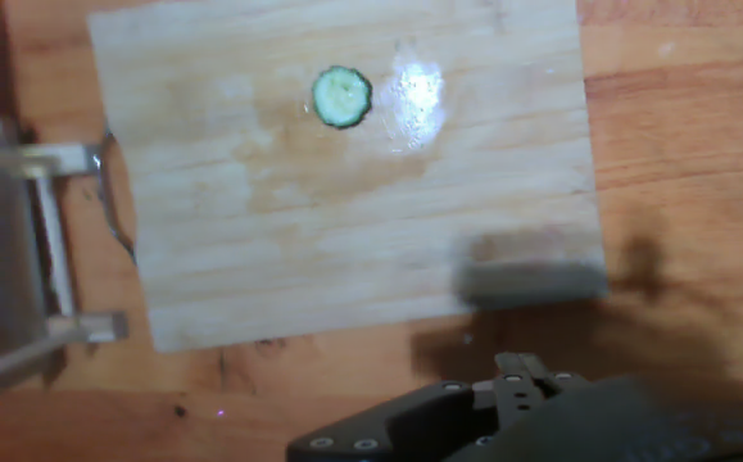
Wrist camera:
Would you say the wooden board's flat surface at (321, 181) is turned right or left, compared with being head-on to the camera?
Left.

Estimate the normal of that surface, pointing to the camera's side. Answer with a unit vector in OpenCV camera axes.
x=-0.13, y=0.13, z=-0.98

